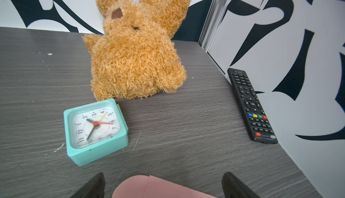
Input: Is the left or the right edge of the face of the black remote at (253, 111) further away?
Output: Right
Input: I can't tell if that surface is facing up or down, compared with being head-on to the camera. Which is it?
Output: Up
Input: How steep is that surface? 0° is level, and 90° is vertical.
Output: 5°
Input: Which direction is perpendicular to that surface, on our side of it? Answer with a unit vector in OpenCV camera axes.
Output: x=0.18, y=-0.63, z=-0.76
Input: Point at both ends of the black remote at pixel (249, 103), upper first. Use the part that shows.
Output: (233, 65) and (267, 145)
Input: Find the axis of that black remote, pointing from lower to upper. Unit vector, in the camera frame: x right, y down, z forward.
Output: x=0.02, y=-0.76, z=0.64
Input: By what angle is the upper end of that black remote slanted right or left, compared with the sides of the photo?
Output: 23° left
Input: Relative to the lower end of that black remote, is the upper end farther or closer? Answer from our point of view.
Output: Farther
